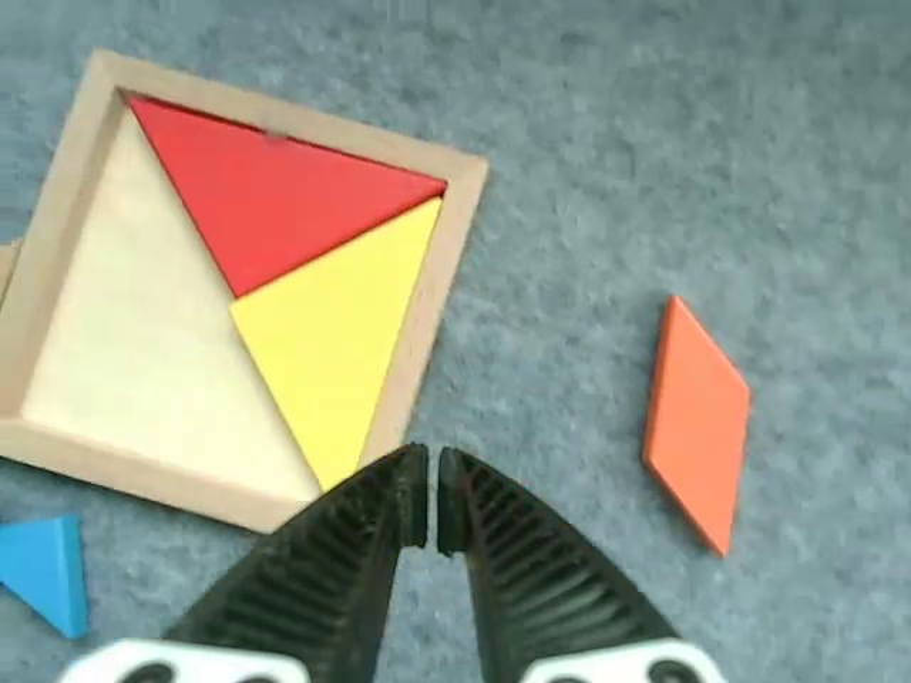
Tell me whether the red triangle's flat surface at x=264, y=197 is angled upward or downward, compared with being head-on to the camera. upward
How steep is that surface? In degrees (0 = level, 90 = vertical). 1 degree
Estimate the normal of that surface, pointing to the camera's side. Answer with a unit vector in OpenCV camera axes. [-0.03, -0.09, -1.00]
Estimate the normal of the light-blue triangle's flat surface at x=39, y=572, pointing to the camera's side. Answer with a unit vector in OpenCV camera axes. [-0.04, -0.11, -0.99]
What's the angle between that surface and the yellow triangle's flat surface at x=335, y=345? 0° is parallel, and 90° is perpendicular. 3 degrees
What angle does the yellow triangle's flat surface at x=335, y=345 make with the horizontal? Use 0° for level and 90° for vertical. 2 degrees
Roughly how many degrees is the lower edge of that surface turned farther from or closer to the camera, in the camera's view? closer to the camera by 3 degrees
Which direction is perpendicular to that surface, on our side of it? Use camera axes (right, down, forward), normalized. [0.00, -0.06, -1.00]
